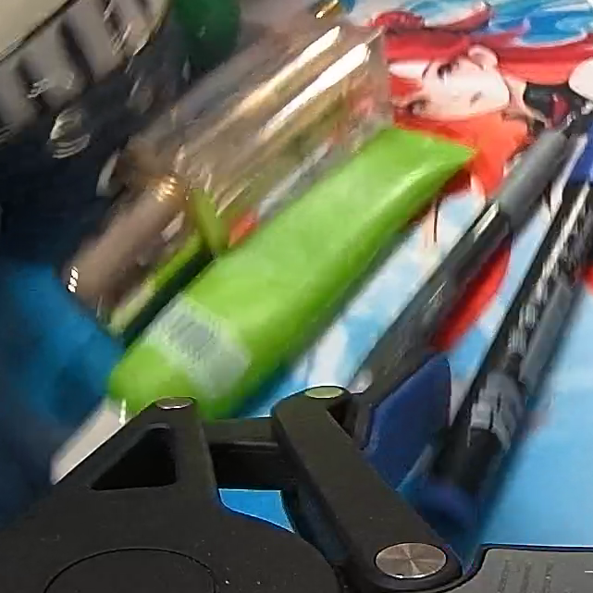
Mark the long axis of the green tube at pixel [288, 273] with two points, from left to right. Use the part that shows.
[136, 429] and [450, 124]
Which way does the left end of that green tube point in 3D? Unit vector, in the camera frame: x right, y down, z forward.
x=-0.64, y=0.63, z=-0.44
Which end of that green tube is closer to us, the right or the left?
the left end
